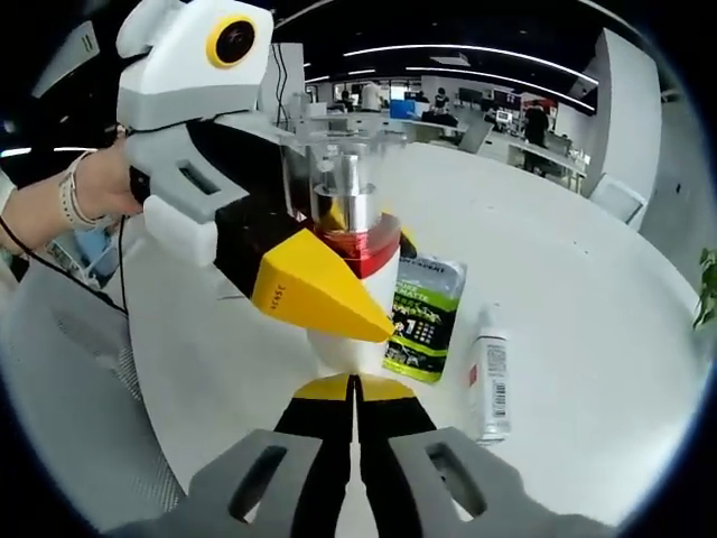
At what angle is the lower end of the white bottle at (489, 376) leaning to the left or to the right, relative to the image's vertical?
To the left by 1°

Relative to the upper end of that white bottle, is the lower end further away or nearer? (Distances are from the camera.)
Nearer

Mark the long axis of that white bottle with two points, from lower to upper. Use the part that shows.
(484, 443) and (486, 308)

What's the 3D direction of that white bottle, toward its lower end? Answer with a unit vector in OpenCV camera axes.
x=-0.29, y=0.63, z=-0.72

